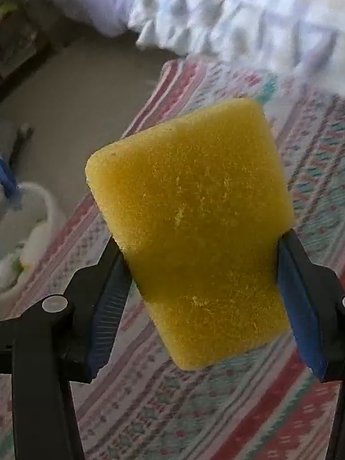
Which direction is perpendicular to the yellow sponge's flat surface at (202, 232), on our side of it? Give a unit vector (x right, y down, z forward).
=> x=0.00, y=0.28, z=-0.96
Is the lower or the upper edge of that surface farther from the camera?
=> lower
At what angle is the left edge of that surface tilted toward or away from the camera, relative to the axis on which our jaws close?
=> 5° toward
